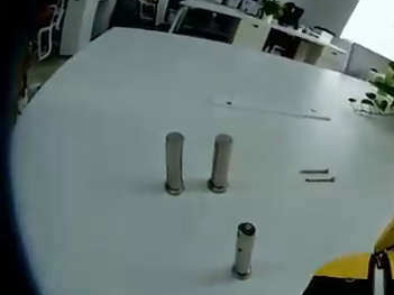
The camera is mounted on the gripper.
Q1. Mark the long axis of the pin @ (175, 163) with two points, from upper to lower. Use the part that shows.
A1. (176, 132) and (176, 194)

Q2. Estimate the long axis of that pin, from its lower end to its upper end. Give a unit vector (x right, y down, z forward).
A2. x=0.08, y=-0.83, z=-0.55

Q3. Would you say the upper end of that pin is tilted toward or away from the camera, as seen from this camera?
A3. toward the camera

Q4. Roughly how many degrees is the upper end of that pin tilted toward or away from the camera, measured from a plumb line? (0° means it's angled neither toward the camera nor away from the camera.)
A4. away from the camera by 2°

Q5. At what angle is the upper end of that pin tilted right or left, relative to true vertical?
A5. 0°

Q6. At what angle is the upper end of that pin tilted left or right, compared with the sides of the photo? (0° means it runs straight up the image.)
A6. 0°

